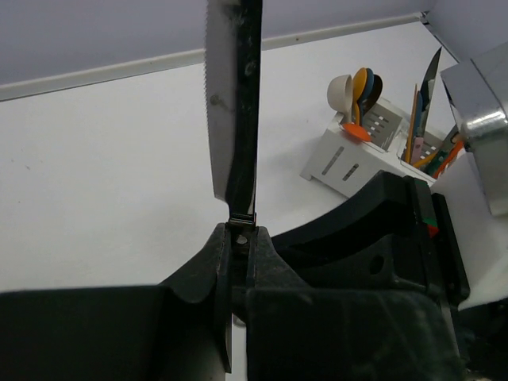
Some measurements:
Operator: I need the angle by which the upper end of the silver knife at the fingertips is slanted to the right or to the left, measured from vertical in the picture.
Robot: left by 2°
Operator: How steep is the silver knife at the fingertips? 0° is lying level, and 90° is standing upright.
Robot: 63°
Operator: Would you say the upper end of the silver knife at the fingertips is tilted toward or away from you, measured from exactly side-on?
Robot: toward
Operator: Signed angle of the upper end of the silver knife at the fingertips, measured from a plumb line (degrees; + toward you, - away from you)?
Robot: -25
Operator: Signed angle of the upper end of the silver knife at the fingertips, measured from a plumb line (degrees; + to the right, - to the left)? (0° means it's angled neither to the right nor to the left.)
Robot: -12
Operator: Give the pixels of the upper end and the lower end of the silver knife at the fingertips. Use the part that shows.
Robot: column 229, row 0 and column 237, row 226
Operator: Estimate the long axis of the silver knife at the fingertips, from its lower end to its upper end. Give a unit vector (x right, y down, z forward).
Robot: (0.01, -0.80, -0.61)
